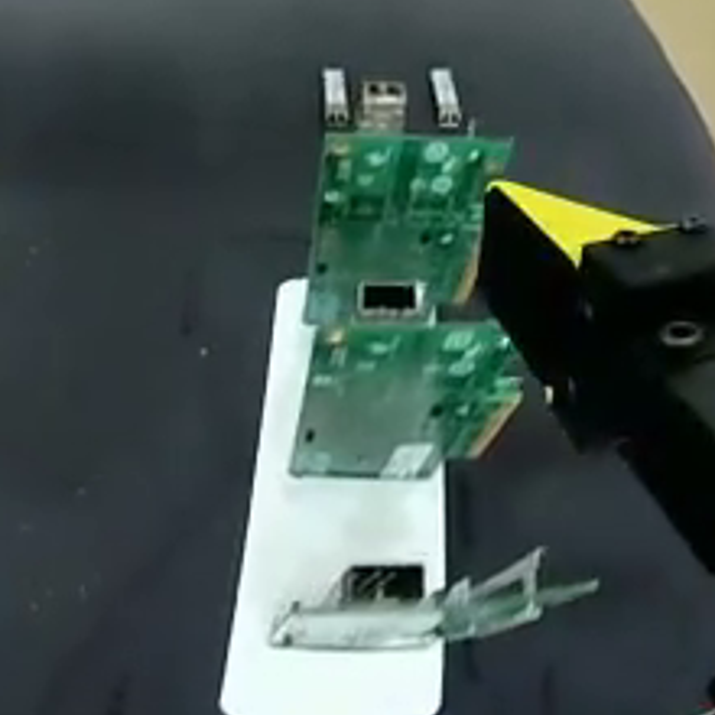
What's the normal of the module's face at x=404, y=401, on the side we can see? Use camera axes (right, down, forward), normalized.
(0.01, 0.86, -0.51)
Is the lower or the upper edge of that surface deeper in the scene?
the lower edge
